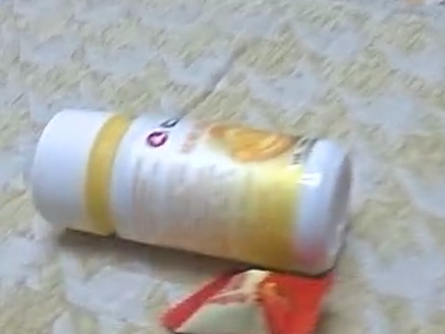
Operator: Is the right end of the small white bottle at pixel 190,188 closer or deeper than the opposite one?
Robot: closer
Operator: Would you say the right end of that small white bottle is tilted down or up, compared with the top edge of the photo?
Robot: down
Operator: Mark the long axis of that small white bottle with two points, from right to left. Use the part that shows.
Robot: 348,218 and 32,161
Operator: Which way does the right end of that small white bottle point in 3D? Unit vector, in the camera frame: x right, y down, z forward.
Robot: (0.94, 0.16, -0.31)
